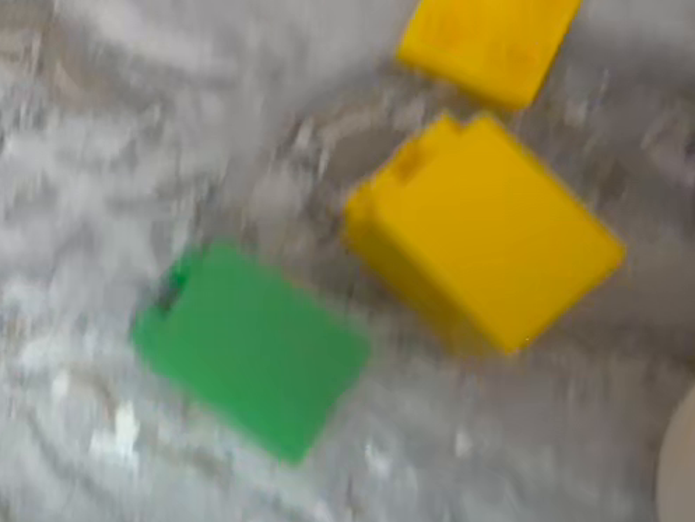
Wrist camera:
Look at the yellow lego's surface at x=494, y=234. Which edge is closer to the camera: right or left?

The left edge.

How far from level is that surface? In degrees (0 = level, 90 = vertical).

1 deg.

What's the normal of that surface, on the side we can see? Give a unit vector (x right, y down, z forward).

(0.26, -0.10, -0.96)

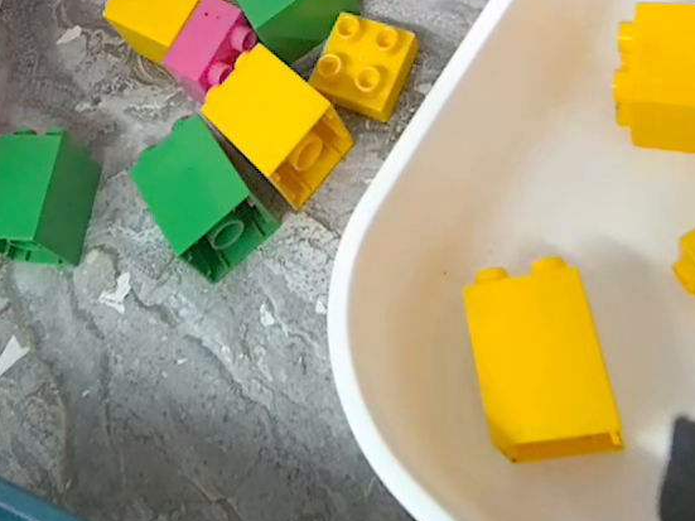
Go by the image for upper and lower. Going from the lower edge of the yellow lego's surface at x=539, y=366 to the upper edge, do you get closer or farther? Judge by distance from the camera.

Farther.

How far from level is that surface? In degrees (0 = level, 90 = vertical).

2 deg.

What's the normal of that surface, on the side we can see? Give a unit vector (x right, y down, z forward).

(-0.29, -0.30, -0.91)

